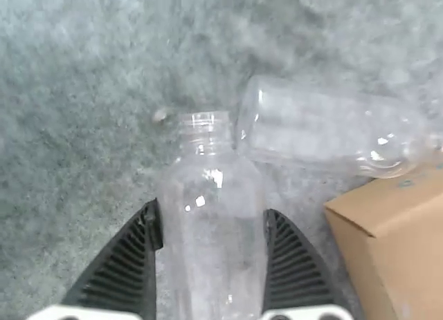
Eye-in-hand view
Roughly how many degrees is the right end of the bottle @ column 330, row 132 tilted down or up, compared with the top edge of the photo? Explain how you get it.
Ends: right column 440, row 153; left column 239, row 114
Result: down by 11 deg
